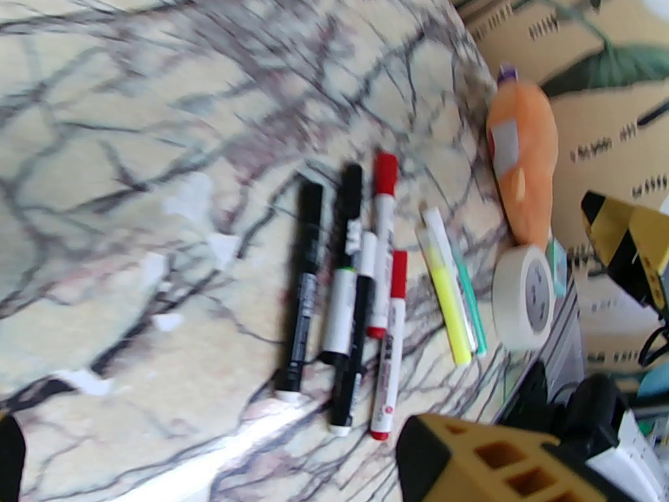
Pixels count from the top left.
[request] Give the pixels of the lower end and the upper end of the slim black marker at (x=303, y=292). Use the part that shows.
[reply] (x=290, y=401) and (x=313, y=182)
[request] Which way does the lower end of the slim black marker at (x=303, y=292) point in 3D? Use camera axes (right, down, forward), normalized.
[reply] x=-0.06, y=0.95, z=-0.31
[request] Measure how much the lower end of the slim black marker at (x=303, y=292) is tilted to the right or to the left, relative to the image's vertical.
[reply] 6 deg to the left.
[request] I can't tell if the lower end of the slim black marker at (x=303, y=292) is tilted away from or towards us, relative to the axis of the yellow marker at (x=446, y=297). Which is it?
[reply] Towards us.
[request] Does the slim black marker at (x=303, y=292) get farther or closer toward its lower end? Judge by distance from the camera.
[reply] Closer.
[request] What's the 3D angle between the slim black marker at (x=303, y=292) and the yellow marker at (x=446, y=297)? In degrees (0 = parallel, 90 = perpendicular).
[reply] 36 deg.
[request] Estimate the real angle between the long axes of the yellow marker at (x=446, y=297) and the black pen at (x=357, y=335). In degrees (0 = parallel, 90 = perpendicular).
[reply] 39 deg.
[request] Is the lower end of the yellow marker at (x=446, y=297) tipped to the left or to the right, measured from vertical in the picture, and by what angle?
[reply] 17 deg to the right.
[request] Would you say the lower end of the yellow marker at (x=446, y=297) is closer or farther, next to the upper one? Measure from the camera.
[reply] Farther.
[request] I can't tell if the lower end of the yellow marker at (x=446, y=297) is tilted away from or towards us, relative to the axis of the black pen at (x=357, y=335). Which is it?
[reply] Away from us.
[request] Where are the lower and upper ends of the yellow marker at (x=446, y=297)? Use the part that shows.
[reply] (x=465, y=364) and (x=423, y=230)
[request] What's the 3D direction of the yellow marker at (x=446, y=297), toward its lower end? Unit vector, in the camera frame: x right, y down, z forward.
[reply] x=0.38, y=0.92, z=0.11
